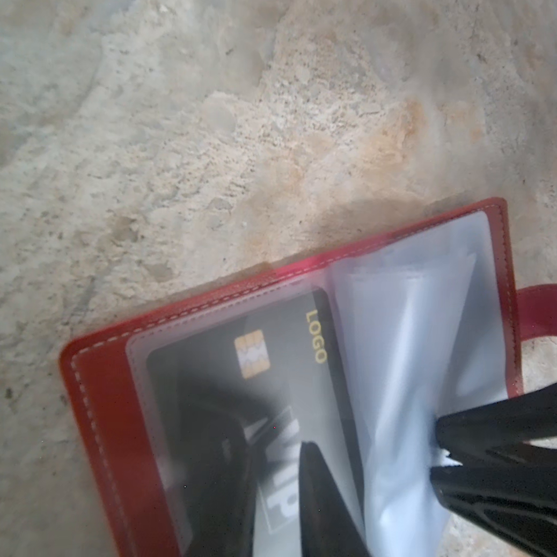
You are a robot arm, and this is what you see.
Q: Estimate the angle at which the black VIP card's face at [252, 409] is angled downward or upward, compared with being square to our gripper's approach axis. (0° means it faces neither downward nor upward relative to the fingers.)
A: Upward by 24 deg.
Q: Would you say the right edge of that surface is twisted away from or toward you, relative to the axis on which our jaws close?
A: Away from me.
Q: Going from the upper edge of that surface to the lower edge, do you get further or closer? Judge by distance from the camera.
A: Further.
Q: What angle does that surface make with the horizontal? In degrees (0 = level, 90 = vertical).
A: 1 deg.
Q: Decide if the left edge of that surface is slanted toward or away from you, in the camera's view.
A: Toward me.
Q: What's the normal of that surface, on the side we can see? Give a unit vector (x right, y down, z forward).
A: x=0.43, y=0.10, z=-0.90
